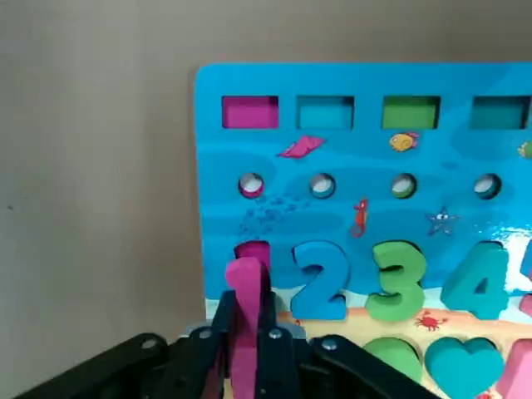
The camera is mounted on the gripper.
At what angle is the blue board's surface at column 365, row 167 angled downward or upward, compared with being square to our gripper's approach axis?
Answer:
5 deg down
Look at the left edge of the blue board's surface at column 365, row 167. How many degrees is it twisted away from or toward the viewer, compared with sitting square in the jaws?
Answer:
0 deg
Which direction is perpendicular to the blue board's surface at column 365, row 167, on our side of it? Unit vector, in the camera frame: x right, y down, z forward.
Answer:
(-0.03, 0.21, -0.98)
